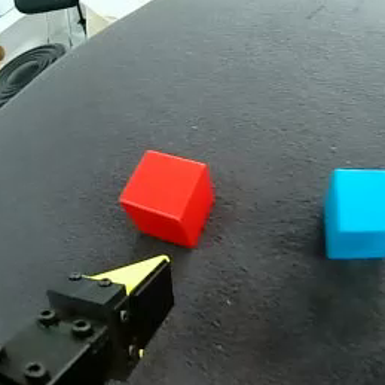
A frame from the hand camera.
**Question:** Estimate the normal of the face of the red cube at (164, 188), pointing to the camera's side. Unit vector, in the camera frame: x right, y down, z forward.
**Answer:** (-0.18, -0.51, -0.84)

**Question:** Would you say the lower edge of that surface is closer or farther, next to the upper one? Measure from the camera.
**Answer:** Closer.

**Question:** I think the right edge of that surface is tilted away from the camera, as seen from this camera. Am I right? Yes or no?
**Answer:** No.

